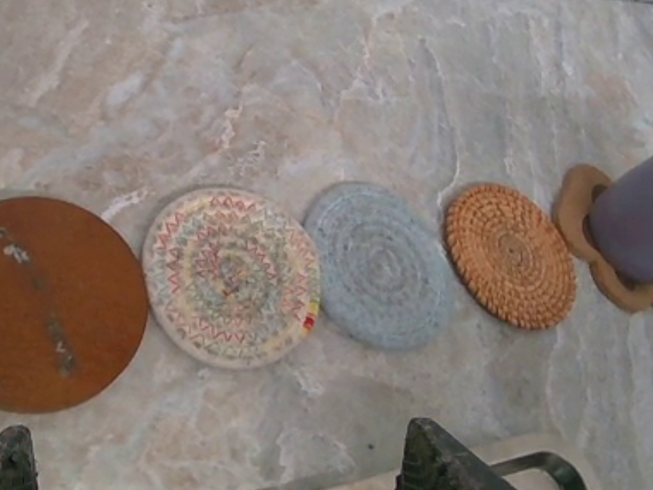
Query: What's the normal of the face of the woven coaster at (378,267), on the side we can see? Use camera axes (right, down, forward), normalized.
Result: [0.47, -0.41, -0.78]
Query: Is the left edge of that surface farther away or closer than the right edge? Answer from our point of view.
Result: closer
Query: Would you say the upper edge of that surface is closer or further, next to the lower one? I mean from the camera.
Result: further
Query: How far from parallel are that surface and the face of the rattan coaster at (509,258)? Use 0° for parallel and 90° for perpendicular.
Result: 1 degree
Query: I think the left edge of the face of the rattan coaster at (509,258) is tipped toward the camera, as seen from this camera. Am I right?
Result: yes
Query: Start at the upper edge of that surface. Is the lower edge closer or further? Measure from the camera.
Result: closer
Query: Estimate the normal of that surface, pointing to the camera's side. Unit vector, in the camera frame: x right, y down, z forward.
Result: [0.48, -0.41, -0.77]
